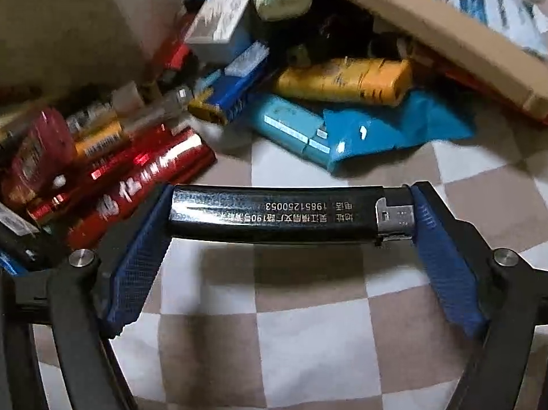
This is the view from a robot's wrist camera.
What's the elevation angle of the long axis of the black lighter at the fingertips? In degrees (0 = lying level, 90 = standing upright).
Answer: 7 deg
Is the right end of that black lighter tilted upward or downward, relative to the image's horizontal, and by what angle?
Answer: 0 deg
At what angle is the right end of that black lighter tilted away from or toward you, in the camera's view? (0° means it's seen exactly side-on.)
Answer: Toward by 1 deg
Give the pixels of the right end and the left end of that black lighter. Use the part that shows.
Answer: column 417, row 212 and column 167, row 212
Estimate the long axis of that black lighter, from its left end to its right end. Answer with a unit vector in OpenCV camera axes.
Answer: [1.00, 0.01, -0.07]
